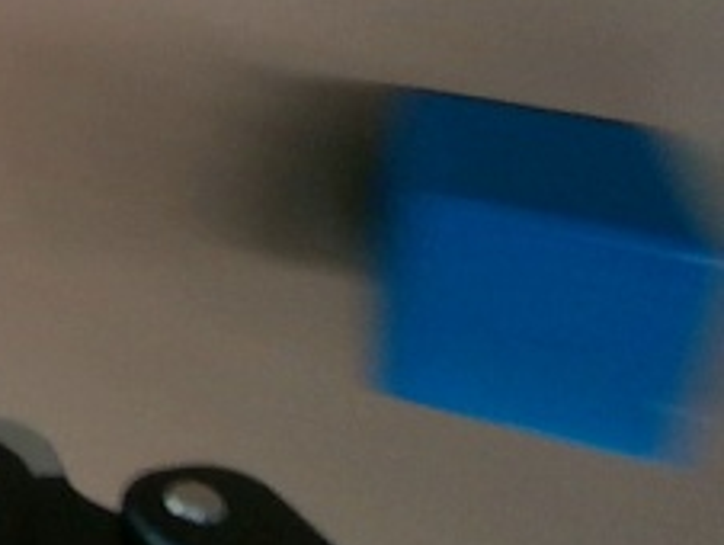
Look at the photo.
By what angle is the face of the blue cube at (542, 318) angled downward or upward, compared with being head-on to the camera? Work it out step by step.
Normal (right, down, forward): x=-0.02, y=0.53, z=-0.85
Result: 33° downward
